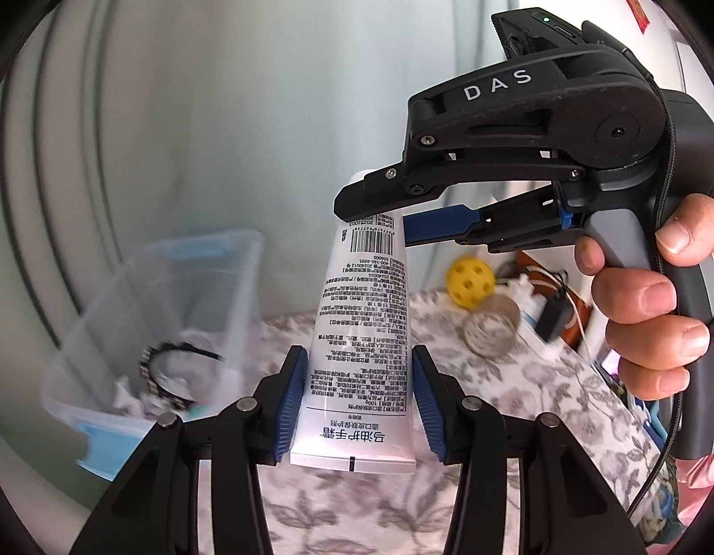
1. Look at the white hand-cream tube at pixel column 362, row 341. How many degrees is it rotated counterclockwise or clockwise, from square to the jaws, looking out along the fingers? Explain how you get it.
Ends: upper column 371, row 209; lower column 351, row 472
Axis, lower to upper (right, down, forward): [0.08, -0.88, 0.47]
Fingers: [-0.01, -0.25, 0.97]
Result: clockwise by 6°
